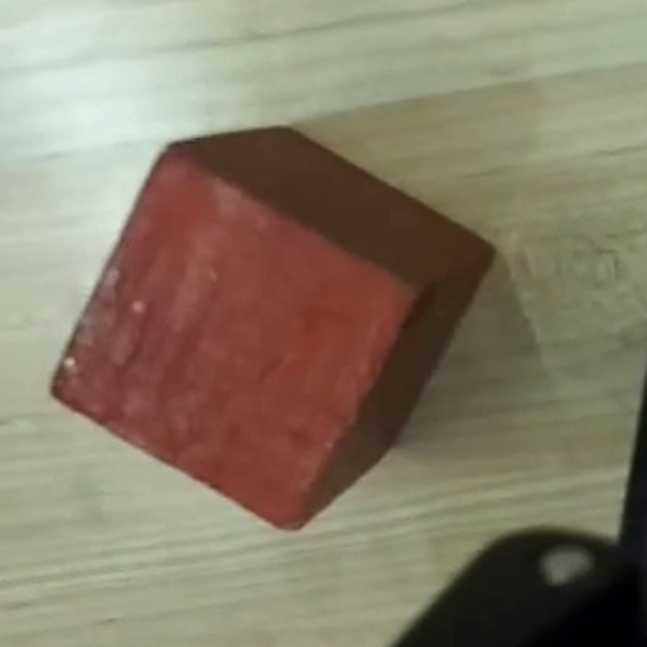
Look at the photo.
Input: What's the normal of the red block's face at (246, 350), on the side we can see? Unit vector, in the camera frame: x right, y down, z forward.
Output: x=-0.41, y=0.20, z=-0.89
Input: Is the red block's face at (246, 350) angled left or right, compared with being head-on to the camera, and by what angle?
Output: 28 degrees left
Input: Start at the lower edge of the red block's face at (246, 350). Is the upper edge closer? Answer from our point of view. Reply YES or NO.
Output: YES
